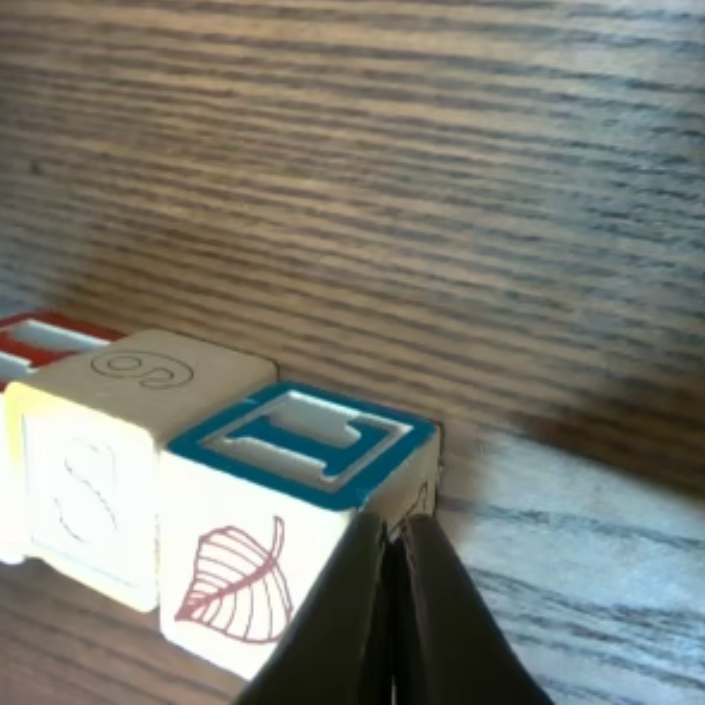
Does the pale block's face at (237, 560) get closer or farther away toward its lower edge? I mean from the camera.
Farther away
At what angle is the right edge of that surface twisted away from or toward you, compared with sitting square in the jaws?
27 degrees toward me
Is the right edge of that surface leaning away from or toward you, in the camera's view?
Toward me
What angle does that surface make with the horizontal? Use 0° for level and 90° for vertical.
1 degree
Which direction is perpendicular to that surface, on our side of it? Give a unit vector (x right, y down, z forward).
(-0.49, 0.27, -0.83)
